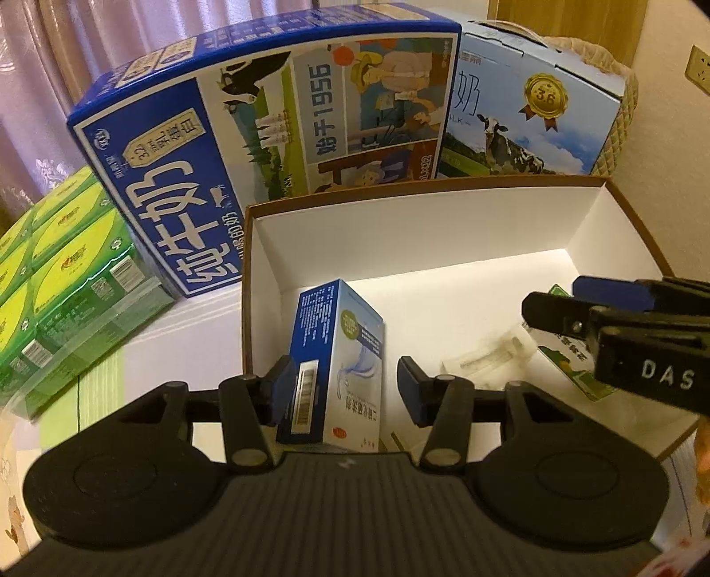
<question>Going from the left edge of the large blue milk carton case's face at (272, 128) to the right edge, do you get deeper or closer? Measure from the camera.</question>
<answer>deeper</answer>
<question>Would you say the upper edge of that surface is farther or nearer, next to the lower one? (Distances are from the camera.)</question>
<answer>nearer</answer>
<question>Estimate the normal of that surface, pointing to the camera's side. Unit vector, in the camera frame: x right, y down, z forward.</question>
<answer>x=0.36, y=0.80, z=-0.49</answer>
